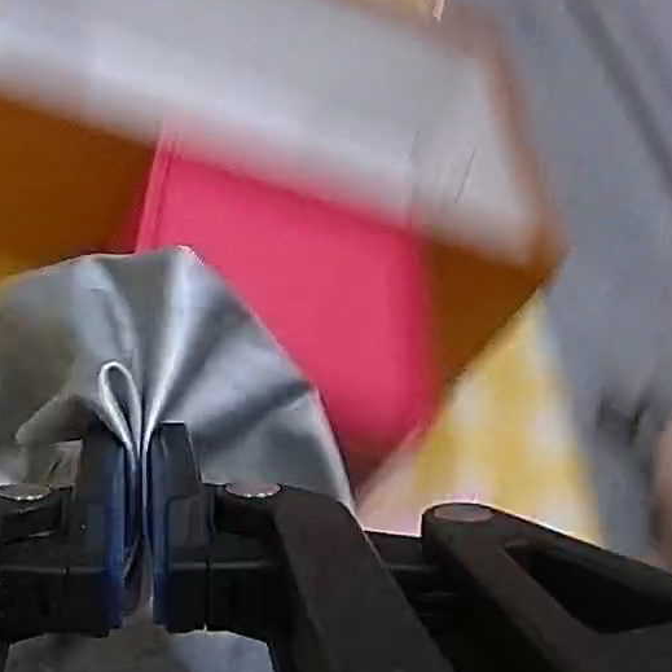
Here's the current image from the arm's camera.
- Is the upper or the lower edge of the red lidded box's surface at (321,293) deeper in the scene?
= upper
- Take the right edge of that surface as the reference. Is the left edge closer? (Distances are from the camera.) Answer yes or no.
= yes
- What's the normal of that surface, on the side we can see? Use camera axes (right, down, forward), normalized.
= [0.43, -0.61, -0.67]
